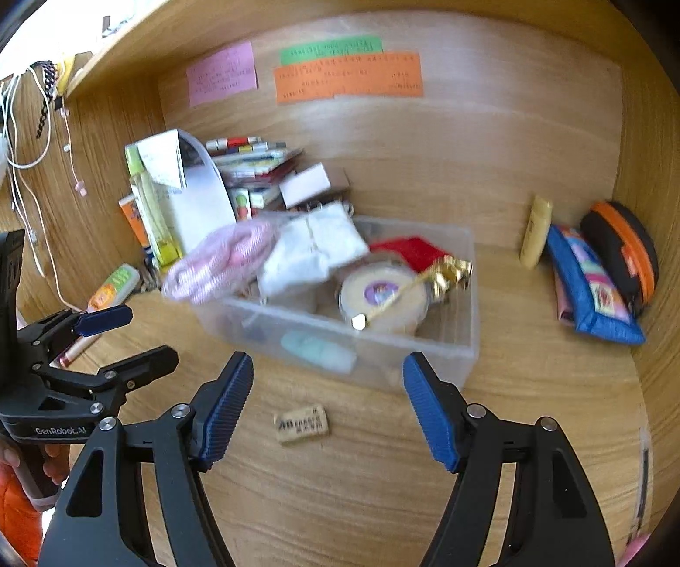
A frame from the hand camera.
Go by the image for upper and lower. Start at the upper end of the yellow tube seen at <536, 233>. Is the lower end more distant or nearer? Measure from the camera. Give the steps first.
Ends: lower <526, 268>; upper <543, 197>
Axis, upper to lower (right, down, forward): (0.10, 0.79, 0.60)
Result: more distant
